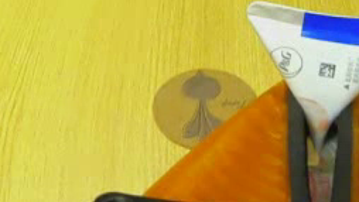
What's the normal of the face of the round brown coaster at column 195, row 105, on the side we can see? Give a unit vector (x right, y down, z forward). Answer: x=-0.18, y=-0.48, z=-0.86
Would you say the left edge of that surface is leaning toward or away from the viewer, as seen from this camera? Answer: away from the viewer
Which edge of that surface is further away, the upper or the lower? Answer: the upper edge
